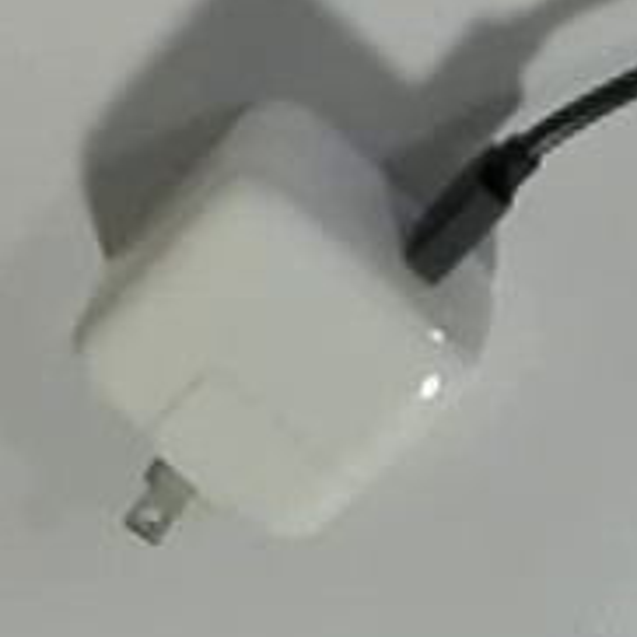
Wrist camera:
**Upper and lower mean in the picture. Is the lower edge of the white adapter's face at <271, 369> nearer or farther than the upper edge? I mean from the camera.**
farther

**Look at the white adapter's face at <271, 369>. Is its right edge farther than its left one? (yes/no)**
no

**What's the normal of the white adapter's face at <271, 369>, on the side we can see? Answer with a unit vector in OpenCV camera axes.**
x=-0.19, y=0.43, z=-0.88

